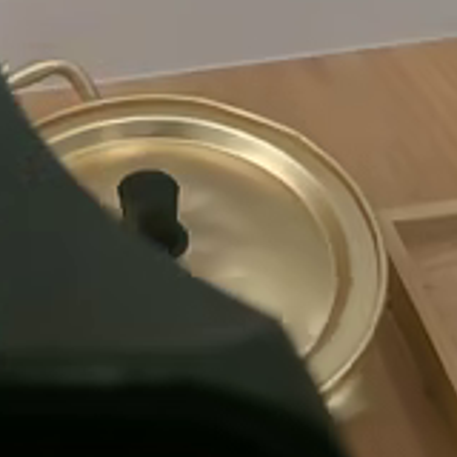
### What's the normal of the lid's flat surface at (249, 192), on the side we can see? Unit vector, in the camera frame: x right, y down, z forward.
[0.02, -0.74, -0.68]

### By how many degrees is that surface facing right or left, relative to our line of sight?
Right by 3 degrees.

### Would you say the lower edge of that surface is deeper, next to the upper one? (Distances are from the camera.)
No.

